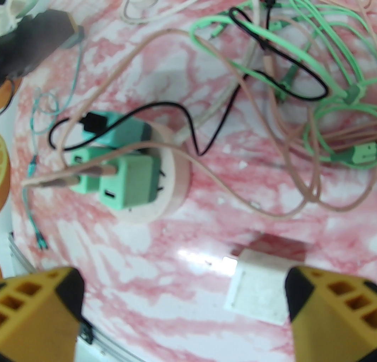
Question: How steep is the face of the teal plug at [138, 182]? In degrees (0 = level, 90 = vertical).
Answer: 88 degrees

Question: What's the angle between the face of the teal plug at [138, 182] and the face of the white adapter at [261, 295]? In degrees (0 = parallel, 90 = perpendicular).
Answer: 87 degrees

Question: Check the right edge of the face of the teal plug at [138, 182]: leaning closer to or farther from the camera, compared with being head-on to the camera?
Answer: farther from the camera

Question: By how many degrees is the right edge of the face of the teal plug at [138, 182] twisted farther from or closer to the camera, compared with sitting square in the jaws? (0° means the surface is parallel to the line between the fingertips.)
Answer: farther from the camera by 56 degrees

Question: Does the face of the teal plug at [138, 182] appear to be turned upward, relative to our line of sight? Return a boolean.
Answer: false

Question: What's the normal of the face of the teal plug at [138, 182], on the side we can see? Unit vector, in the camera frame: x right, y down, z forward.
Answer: (0.84, 0.23, -0.49)

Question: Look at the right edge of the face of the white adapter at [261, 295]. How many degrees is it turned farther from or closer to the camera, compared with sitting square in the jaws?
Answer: closer to the camera by 29 degrees

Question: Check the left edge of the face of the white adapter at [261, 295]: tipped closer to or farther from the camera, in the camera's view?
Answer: farther from the camera

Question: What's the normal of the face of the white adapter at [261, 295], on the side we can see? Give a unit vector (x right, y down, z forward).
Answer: (-0.48, 0.07, -0.88)

